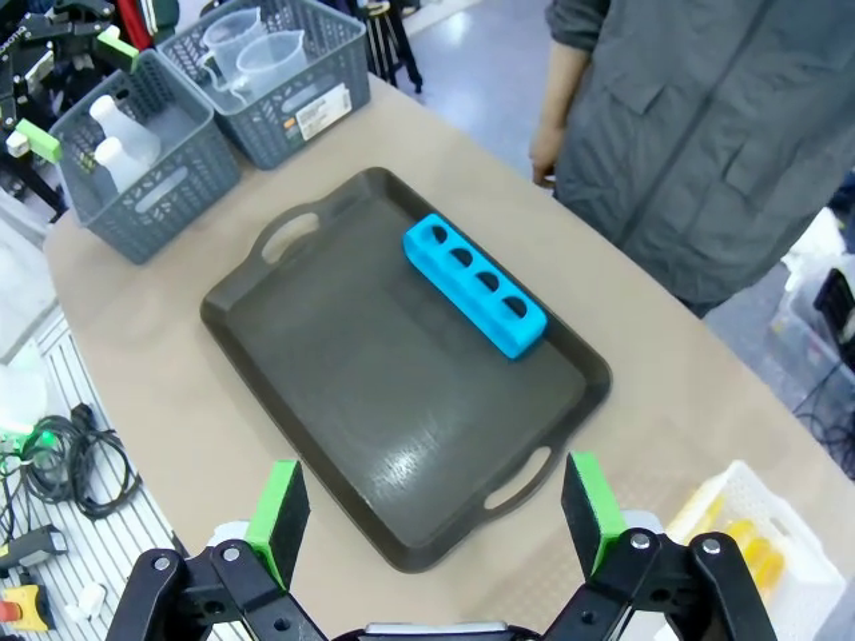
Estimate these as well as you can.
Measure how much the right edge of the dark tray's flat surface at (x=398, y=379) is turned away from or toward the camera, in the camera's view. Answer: toward by 9 degrees
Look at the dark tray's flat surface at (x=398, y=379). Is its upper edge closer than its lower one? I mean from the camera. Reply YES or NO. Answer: NO
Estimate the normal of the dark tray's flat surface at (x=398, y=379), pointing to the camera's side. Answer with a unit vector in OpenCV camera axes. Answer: (-0.09, -0.38, -0.92)
